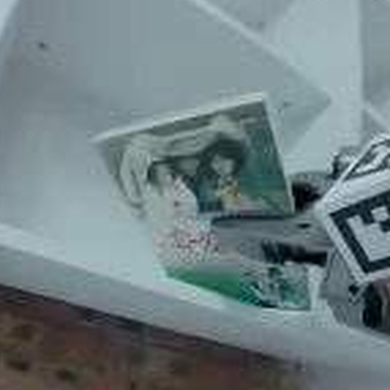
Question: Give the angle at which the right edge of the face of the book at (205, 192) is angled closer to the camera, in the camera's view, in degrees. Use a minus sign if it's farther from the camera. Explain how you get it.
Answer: Normal (right, down, forward): (-0.27, 0.49, -0.83)
Result: 17

